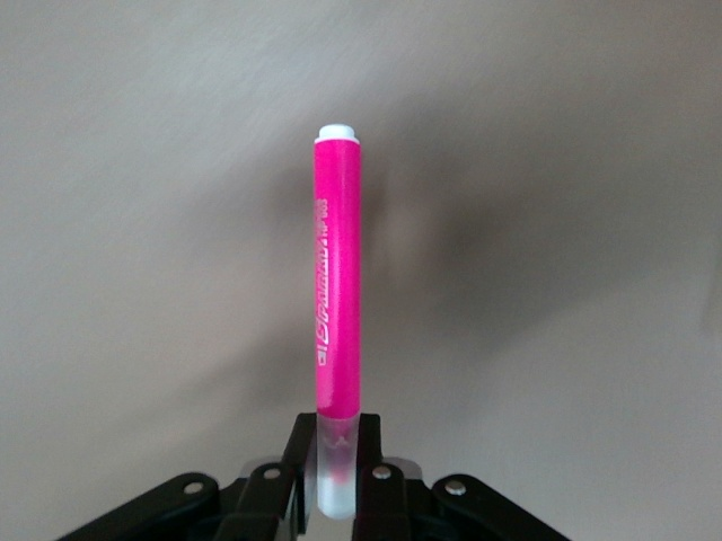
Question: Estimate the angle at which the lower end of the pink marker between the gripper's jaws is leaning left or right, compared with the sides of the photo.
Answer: 0°

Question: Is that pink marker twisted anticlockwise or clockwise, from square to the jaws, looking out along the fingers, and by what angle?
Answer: clockwise by 2°

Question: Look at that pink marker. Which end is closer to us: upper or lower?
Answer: the upper end

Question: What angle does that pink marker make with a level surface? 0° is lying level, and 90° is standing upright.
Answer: 12°

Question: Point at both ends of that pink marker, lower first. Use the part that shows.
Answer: (337, 518) and (339, 124)

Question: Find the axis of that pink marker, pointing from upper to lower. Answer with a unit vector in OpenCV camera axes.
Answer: [-0.01, 0.99, 0.11]

